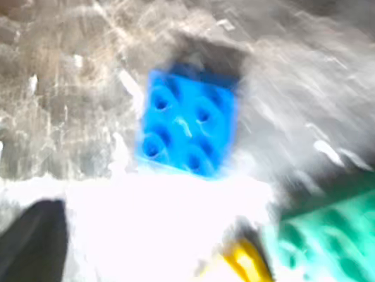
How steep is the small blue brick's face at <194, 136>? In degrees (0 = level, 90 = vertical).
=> 4°
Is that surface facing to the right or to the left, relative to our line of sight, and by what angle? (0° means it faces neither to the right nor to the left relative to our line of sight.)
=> left by 13°
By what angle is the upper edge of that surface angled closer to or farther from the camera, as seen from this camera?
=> closer by 15°
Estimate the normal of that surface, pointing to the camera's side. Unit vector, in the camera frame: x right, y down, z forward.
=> x=-0.23, y=0.25, z=-0.94
